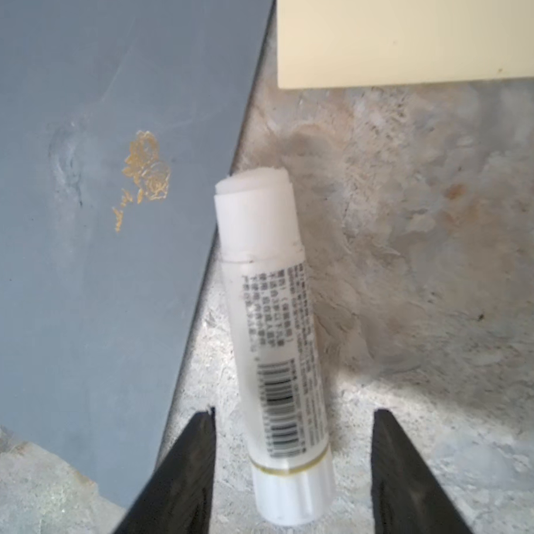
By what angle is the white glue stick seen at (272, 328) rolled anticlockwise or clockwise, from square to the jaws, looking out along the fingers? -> 9 deg anticlockwise
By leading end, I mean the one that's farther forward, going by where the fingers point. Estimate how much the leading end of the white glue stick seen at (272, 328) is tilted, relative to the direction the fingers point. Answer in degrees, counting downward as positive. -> -66
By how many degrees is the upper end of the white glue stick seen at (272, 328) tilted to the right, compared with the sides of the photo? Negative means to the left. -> -8
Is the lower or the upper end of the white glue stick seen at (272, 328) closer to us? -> the upper end
